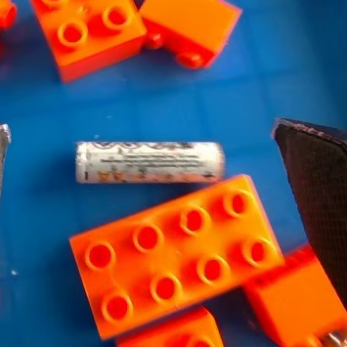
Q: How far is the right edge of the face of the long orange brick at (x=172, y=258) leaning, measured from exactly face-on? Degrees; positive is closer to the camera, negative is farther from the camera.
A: -9
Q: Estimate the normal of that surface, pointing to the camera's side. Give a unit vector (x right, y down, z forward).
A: x=0.16, y=-0.10, z=-0.98
